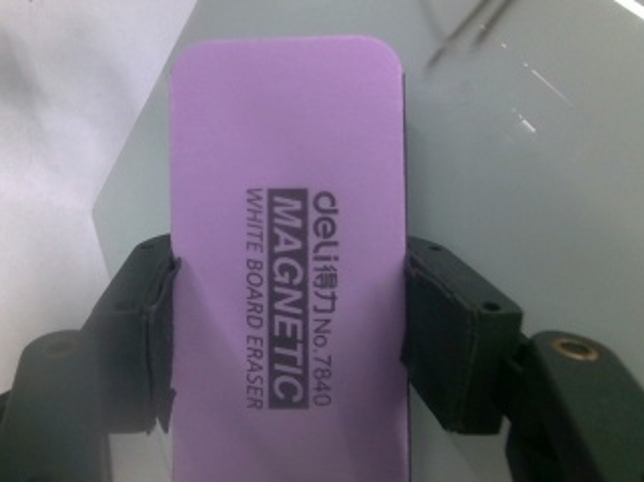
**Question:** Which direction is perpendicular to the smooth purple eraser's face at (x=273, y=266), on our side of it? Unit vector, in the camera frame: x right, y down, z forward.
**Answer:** [0.07, -0.03, -1.00]

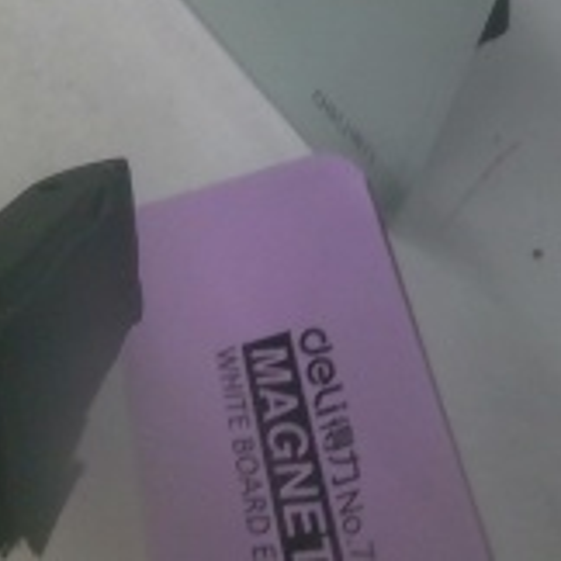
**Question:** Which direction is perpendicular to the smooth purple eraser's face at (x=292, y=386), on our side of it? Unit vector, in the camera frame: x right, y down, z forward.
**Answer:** [-0.18, -0.33, -0.93]

